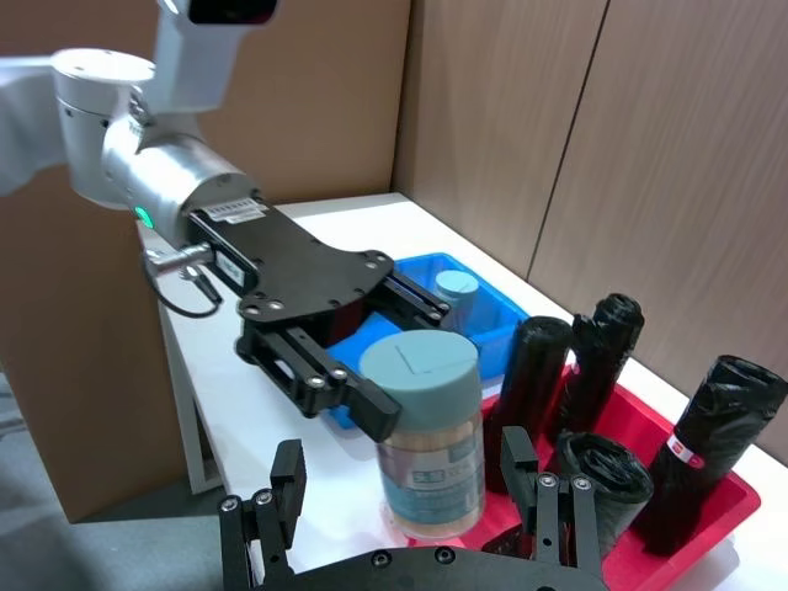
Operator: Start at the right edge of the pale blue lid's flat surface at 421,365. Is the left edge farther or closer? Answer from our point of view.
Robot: farther
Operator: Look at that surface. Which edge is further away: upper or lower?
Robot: upper
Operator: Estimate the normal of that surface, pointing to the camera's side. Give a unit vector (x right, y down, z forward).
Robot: (-0.11, -0.90, -0.42)
